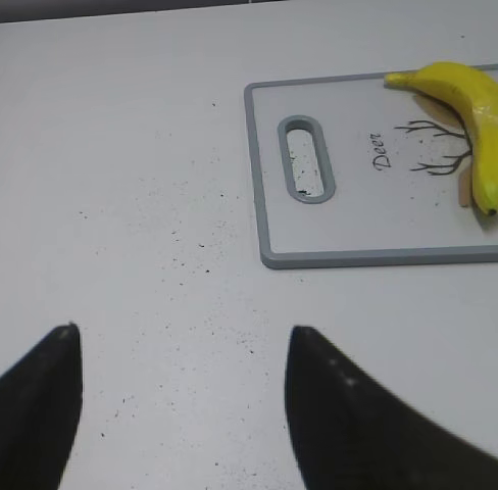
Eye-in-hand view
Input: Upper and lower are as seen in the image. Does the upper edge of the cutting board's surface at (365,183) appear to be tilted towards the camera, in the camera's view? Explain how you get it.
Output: Normal (right, down, forward): (0.00, -0.59, -0.81)
Result: nope
